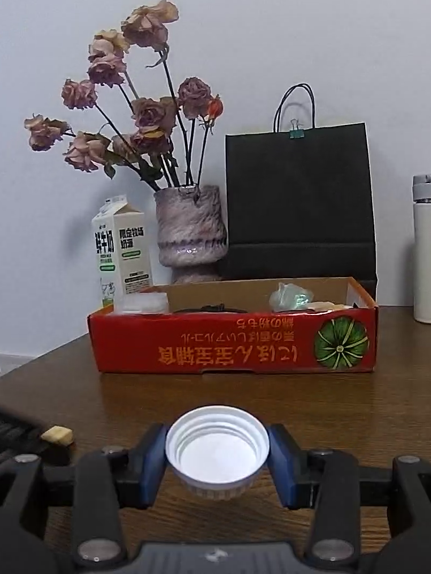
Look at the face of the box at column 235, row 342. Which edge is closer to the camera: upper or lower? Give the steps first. Normal (right, down, forward): x=-0.19, y=0.21, z=-0.96
Result: The upper edge.
